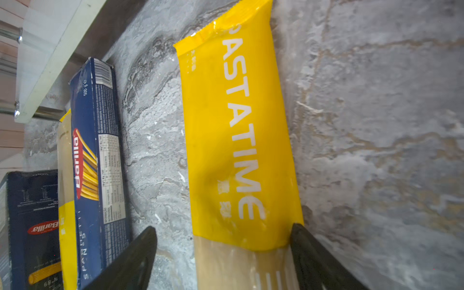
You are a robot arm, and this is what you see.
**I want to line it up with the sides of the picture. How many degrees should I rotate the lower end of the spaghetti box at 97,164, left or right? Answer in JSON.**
{"turn": "left", "degrees": 3}

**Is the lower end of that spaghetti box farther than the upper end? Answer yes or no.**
no

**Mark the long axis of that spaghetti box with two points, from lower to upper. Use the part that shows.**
104,279 and 91,57

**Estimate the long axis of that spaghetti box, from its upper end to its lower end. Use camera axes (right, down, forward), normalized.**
(0.27, 0.94, -0.22)

